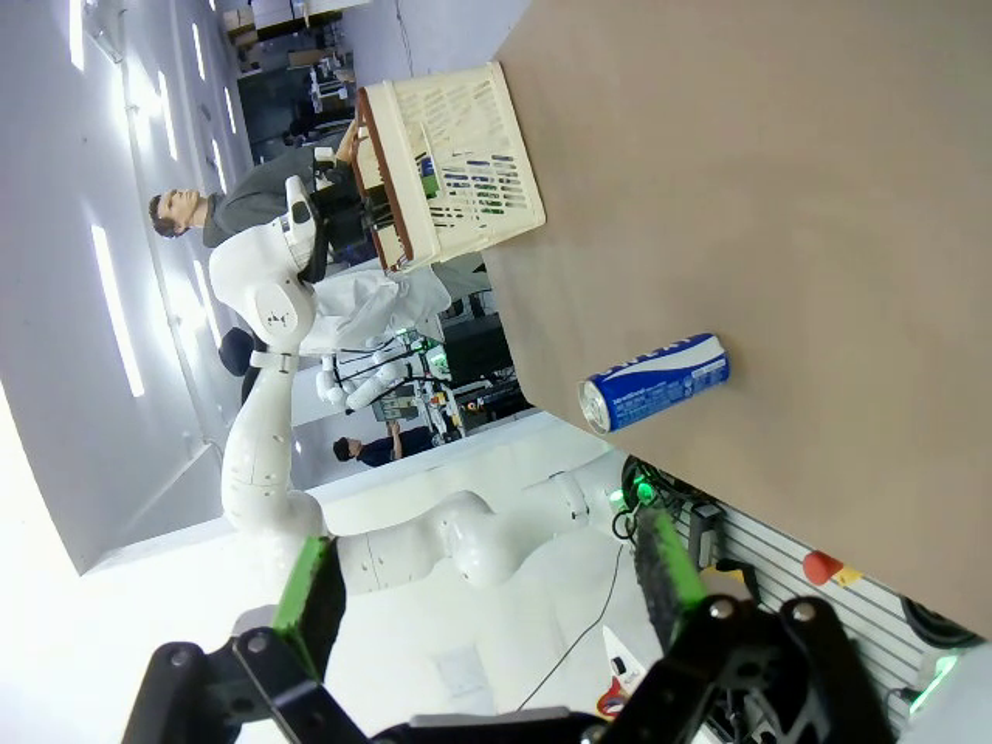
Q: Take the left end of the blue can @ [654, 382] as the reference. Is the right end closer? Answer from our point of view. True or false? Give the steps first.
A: Ends: right [724, 350]; left [584, 413]
Axis, left to right (right, down, forward): x=0.91, y=-0.36, z=0.21
Result: False.
